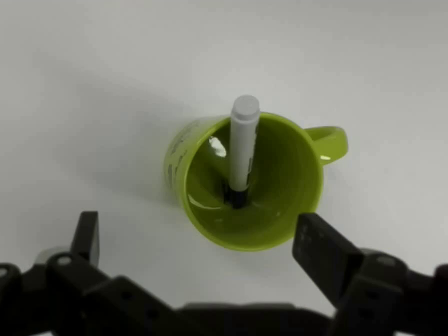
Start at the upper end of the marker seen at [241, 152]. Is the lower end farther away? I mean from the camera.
Yes
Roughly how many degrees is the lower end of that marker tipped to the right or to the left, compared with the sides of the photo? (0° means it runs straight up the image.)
To the left by 5°
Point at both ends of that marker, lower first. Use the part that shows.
[237, 208] and [246, 95]
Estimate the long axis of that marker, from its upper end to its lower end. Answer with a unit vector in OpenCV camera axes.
[0.00, 0.46, 0.89]
